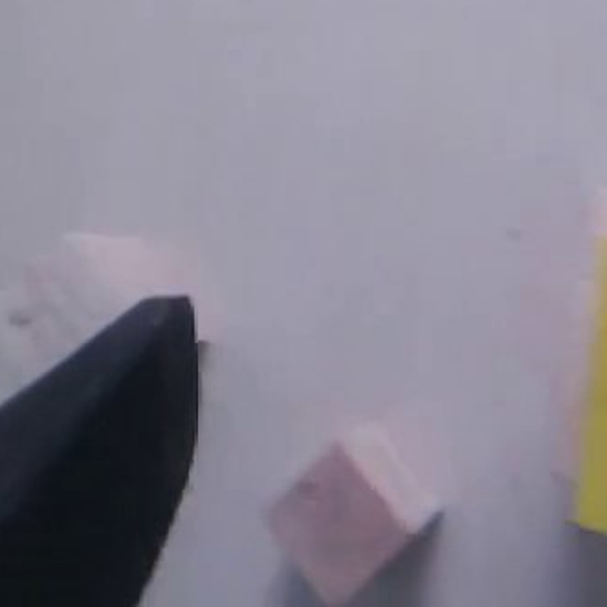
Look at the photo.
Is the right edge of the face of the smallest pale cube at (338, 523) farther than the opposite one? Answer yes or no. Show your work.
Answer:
Normal (right, down, forward): [-0.38, 0.01, -0.92]
Result: No
